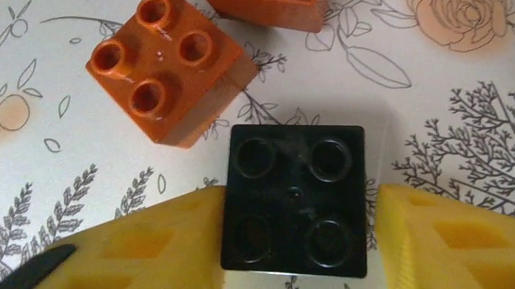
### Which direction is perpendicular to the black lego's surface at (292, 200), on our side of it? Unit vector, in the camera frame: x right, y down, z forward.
x=-0.20, y=-0.08, z=-0.98

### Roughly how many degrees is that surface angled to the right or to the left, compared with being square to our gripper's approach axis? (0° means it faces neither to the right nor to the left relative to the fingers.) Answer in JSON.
{"direction": "left", "degrees": 6}

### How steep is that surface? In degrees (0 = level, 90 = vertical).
3°

